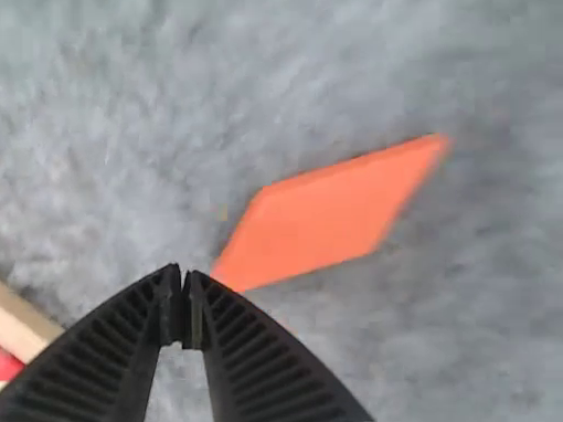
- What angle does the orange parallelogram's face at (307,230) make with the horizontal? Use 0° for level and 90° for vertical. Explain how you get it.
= Normal (right, down, forward): x=0.22, y=0.35, z=-0.91
Up: x=0.21, y=0.35, z=-0.91
Result: 0 deg
